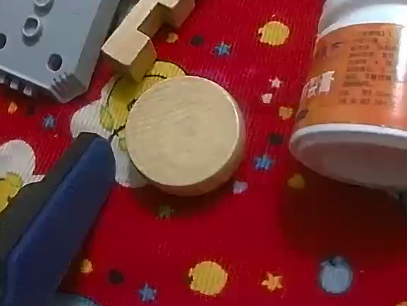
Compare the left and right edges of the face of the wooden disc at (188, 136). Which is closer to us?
right
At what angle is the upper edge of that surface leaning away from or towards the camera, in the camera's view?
away by 21 degrees
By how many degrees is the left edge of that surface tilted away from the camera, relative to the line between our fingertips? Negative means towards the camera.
1
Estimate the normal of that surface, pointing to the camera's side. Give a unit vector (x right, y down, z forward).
(-0.21, -0.31, -0.93)
